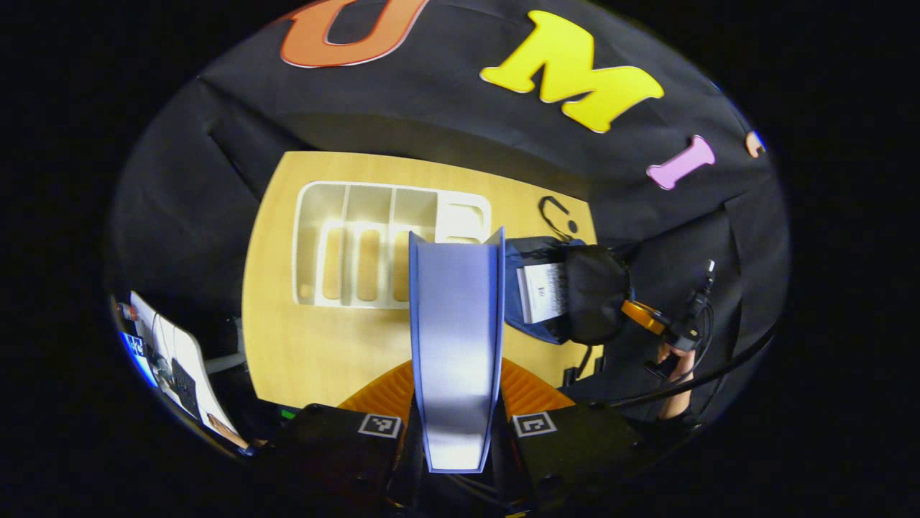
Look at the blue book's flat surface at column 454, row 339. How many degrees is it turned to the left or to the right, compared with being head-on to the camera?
to the right by 1 degree
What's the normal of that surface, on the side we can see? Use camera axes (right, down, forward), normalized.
[0.04, -0.07, -1.00]
